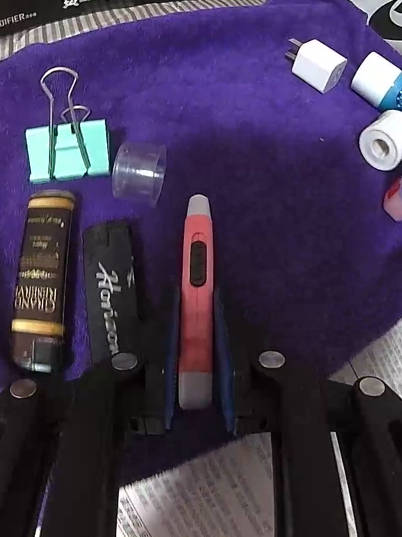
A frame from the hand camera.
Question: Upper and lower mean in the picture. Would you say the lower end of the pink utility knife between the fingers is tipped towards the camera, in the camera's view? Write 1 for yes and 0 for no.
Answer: 1

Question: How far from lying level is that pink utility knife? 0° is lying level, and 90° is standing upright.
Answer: 4°

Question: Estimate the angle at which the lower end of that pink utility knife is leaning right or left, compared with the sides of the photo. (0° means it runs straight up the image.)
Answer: 2° left

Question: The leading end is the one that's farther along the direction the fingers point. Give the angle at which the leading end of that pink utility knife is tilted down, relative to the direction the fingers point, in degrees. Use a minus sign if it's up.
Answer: -43

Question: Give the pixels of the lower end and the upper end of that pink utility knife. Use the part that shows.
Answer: [194, 409] and [199, 195]

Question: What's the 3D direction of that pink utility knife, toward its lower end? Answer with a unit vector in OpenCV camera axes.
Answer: x=-0.02, y=0.93, z=-0.38

